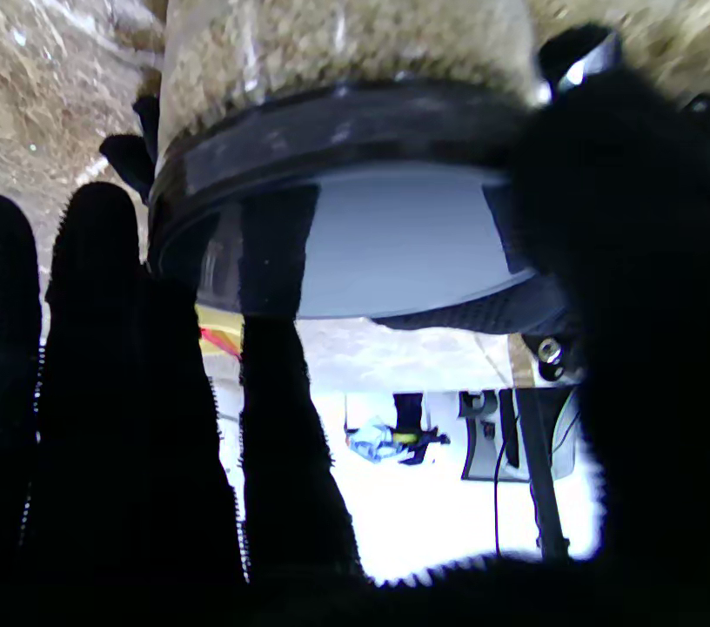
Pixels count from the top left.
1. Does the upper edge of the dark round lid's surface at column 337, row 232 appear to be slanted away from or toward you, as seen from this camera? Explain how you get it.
Normal (right, down, forward): (0.08, 0.92, -0.38)
Result: toward me
